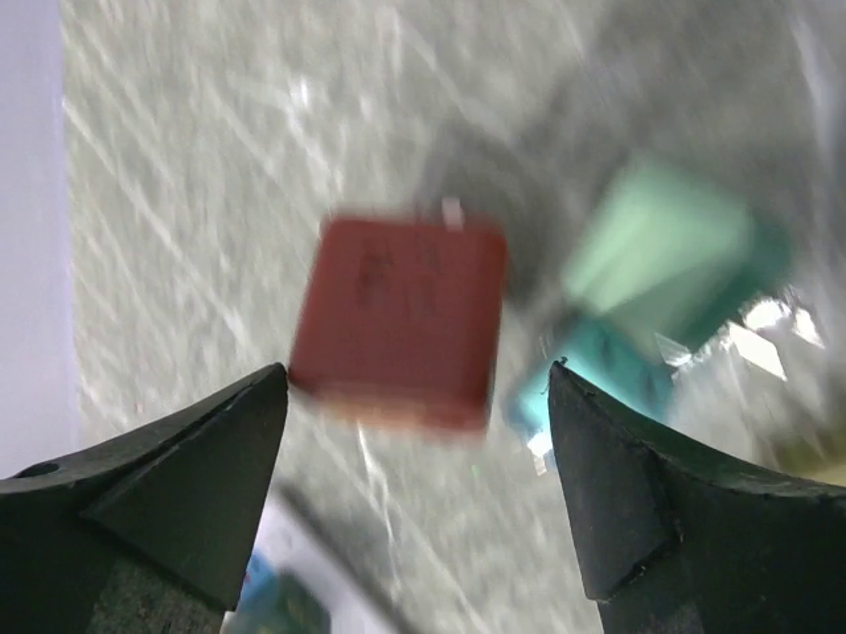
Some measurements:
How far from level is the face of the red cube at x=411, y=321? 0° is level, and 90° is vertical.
61°.

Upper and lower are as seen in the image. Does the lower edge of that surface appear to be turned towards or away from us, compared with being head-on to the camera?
Towards us.

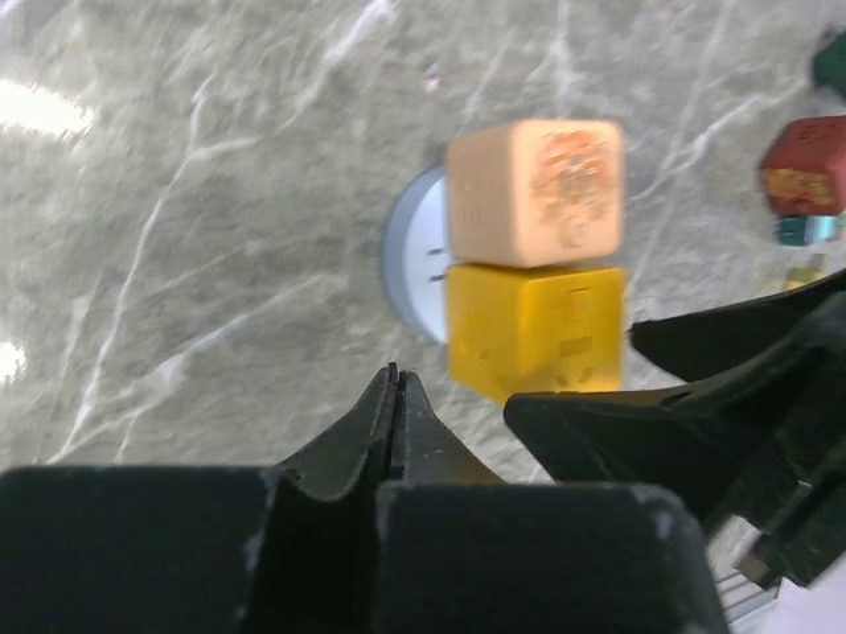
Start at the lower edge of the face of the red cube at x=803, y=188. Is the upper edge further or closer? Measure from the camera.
Closer.

